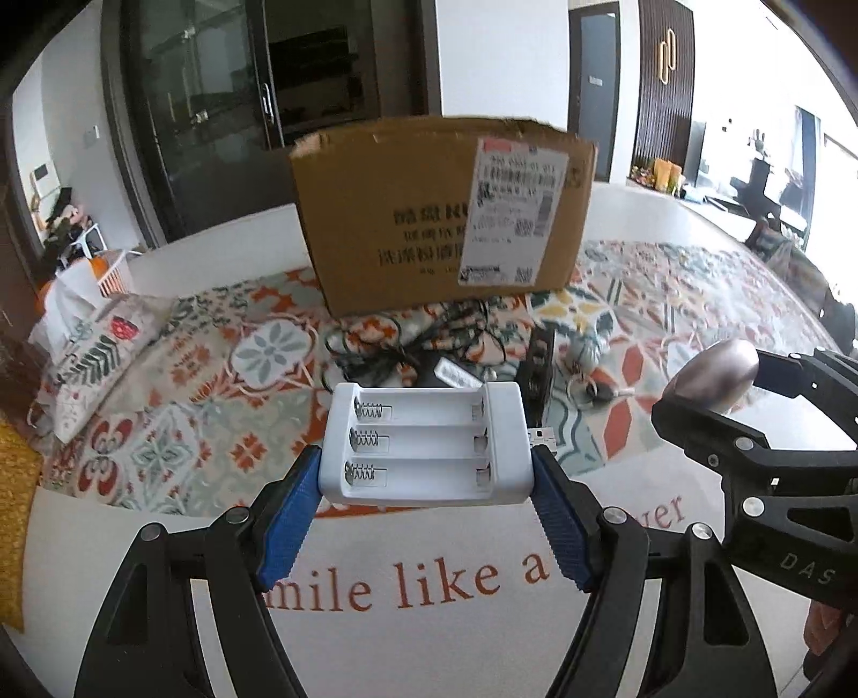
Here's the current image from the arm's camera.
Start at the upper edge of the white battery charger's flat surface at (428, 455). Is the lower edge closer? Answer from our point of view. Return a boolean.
true
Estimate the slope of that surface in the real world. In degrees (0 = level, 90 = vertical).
7°
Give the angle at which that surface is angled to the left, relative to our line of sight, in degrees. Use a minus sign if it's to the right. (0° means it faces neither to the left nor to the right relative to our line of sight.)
0
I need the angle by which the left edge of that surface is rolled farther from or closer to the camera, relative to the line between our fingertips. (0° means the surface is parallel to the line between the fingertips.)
1° farther from the camera
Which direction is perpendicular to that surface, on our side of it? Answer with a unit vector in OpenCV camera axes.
[0.01, -0.63, -0.78]
